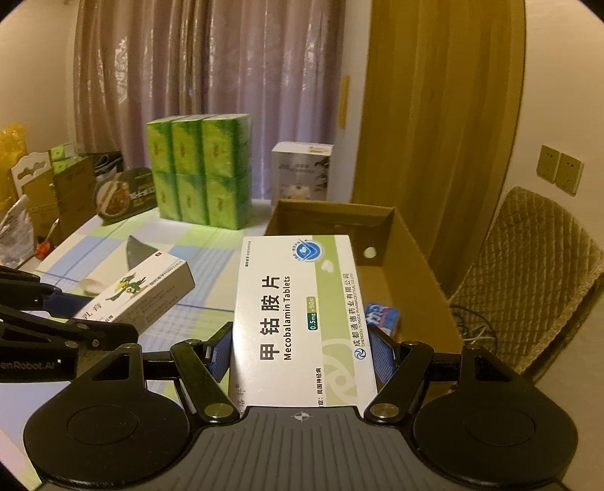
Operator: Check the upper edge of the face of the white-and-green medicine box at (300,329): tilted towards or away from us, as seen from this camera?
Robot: away from us
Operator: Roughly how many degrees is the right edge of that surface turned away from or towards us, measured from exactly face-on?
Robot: away from us by 1 degree
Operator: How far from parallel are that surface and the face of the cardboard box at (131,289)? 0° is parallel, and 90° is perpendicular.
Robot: 11 degrees
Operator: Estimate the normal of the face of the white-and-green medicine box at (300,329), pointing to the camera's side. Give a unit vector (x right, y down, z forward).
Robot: [0.03, -0.69, -0.73]
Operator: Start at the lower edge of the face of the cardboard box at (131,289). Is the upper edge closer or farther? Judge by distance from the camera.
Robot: farther
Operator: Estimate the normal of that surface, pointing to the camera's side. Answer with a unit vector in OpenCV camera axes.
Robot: [-0.01, -0.81, -0.59]
